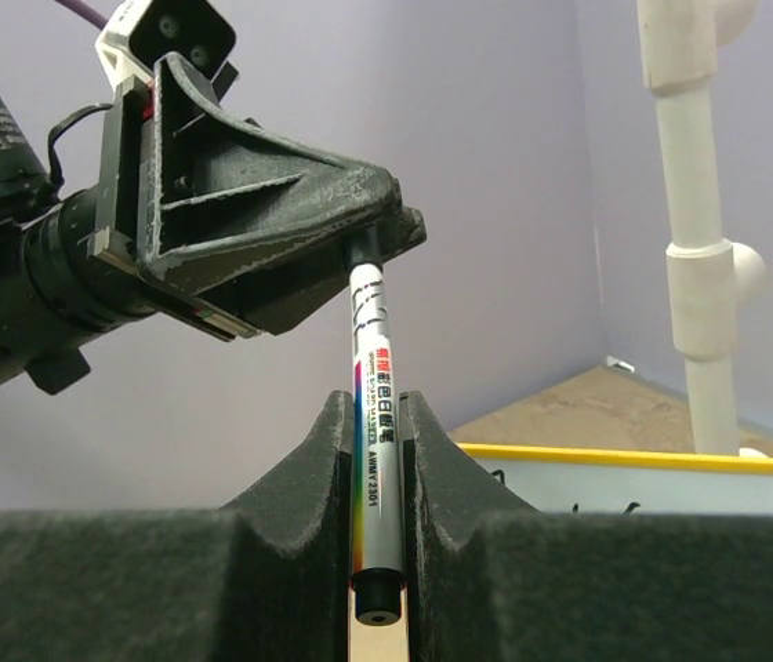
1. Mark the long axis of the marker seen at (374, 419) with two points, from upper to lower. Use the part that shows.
(366, 228) and (382, 625)
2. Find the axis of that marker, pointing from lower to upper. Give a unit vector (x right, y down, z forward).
[-0.04, -0.61, 0.79]
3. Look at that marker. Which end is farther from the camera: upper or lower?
The upper end.
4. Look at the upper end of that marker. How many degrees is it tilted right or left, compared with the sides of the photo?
2° left.
